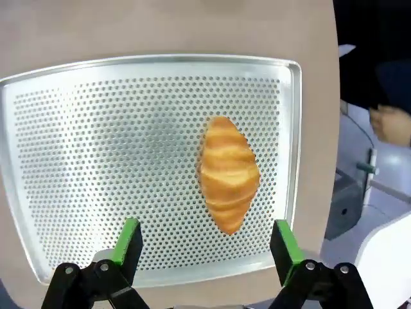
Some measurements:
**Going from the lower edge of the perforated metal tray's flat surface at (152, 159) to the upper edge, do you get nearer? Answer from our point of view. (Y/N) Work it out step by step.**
Normal (right, down, forward): [0.20, 0.19, -0.96]
Result: Y

